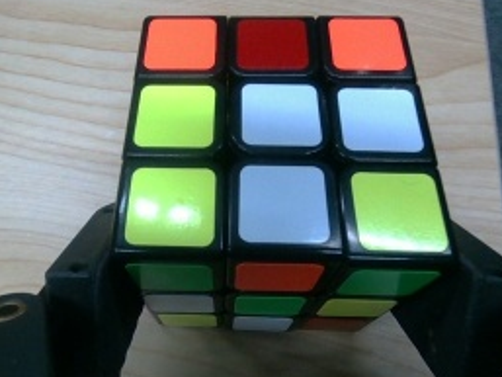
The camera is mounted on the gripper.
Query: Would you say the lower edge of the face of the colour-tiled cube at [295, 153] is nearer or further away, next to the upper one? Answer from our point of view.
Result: nearer
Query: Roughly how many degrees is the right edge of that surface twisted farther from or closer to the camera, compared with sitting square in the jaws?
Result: 0 degrees
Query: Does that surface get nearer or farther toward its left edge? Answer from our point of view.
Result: nearer
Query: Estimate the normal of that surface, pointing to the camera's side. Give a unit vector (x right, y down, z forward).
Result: x=0.07, y=-0.38, z=-0.92
